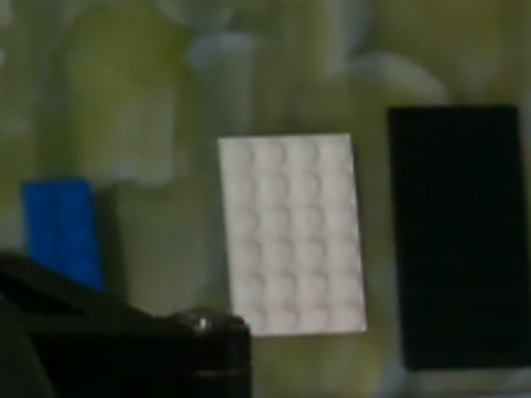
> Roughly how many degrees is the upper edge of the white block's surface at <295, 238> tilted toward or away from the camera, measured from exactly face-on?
Toward the camera by 8 degrees.
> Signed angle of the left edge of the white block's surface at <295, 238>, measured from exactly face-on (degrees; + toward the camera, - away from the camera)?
21
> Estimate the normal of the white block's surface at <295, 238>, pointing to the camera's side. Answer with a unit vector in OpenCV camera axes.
(0.33, 0.10, -0.94)
